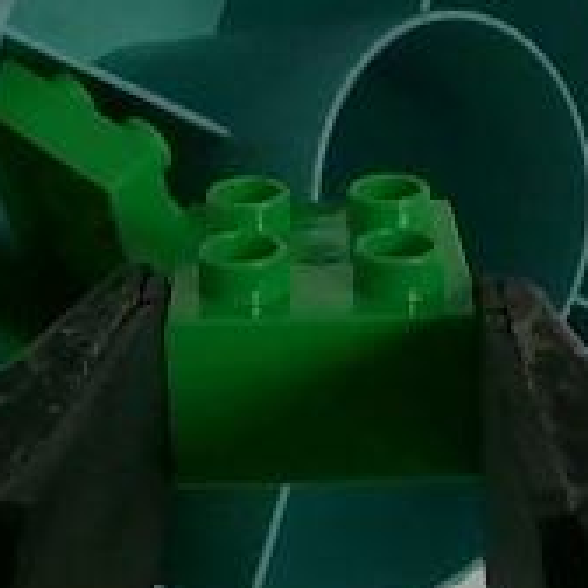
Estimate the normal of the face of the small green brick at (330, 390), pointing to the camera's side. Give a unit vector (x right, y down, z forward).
(0.03, 0.34, -0.94)
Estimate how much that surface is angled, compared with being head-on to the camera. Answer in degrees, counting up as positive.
-24
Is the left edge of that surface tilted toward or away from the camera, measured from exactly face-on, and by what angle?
4 degrees toward
